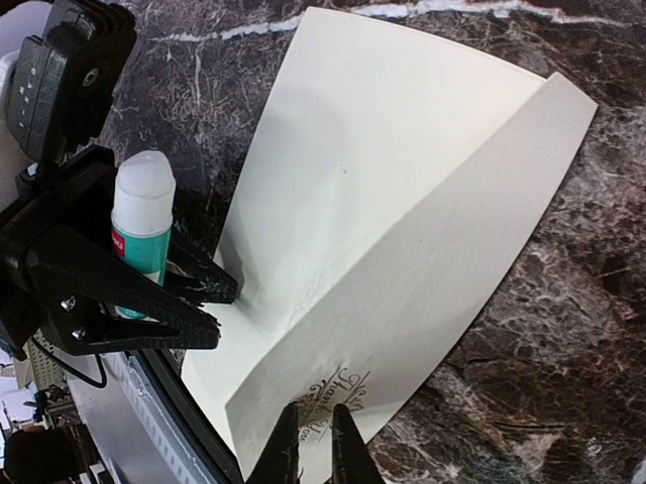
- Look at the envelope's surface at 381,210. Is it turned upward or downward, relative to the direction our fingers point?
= Upward
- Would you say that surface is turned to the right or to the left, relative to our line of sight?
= To the left
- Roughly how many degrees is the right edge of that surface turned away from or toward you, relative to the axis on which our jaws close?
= Toward me by 39°
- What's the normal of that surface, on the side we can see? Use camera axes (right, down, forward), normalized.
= [-0.61, 0.04, -0.79]
